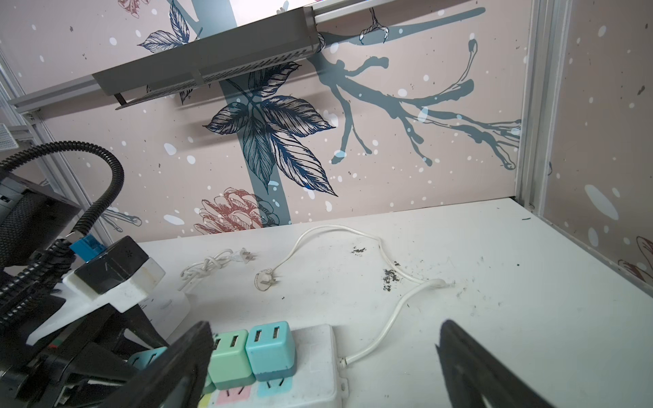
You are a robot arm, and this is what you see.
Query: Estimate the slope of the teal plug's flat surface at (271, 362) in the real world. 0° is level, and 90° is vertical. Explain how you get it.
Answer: Normal (right, down, forward): x=0.07, y=0.33, z=-0.94
Up: x=-0.20, y=-0.90, z=-0.38
Result: 88°
